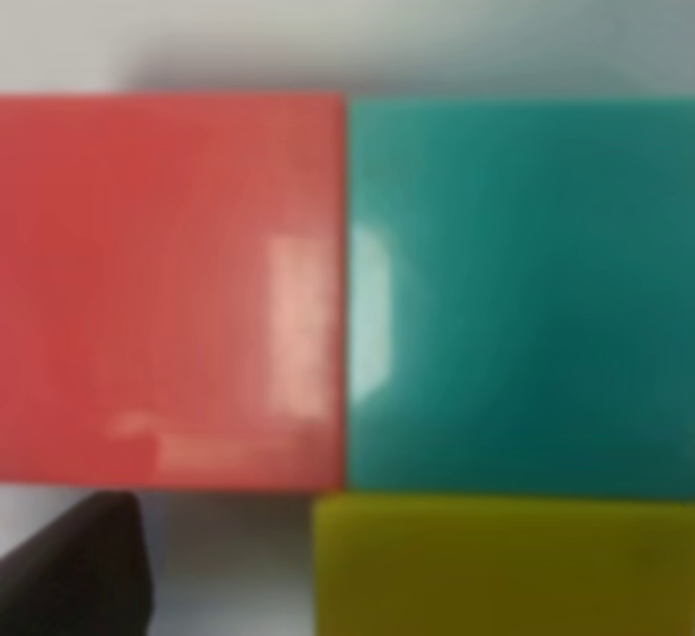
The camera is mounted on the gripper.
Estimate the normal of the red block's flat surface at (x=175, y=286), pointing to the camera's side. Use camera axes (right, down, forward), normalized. (-0.16, 0.17, -0.97)
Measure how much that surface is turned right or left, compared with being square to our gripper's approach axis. 6° left.
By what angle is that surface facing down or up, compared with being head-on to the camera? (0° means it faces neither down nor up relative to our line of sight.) 8° down.
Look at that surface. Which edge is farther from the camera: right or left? Left.
